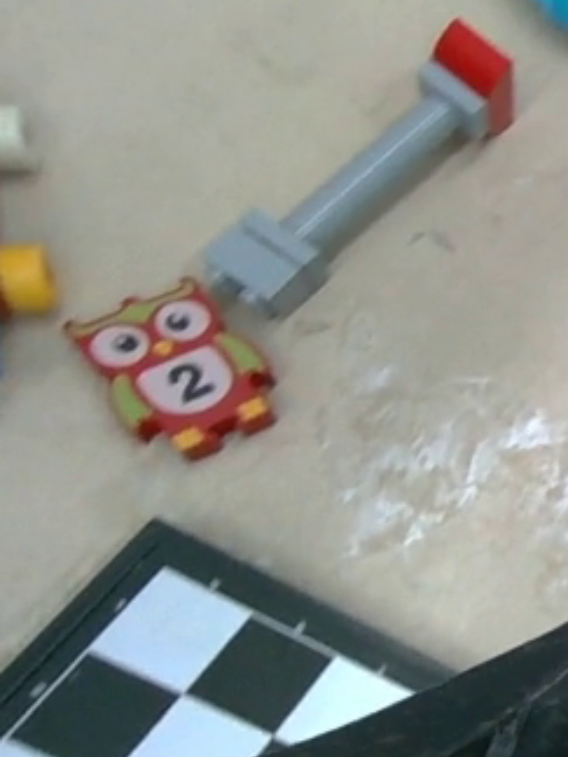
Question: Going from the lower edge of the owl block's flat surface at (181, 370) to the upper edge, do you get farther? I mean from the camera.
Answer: yep

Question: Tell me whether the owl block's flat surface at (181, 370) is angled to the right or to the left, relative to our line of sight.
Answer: left

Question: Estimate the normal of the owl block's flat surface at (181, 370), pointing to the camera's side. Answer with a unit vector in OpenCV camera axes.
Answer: [-0.10, -0.32, -0.94]

